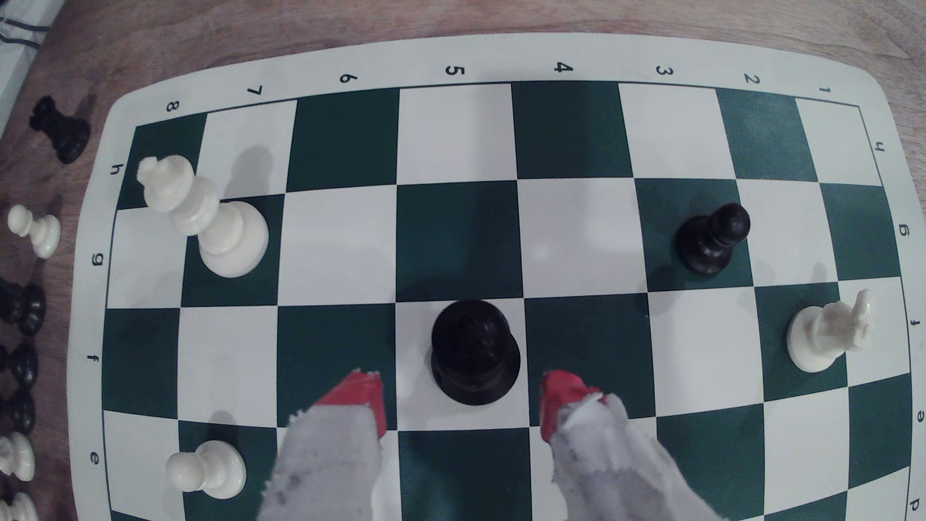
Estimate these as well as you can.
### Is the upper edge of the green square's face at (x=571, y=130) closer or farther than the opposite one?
farther

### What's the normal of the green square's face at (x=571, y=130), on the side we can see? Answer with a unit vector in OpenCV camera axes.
(-0.04, -0.30, -0.95)

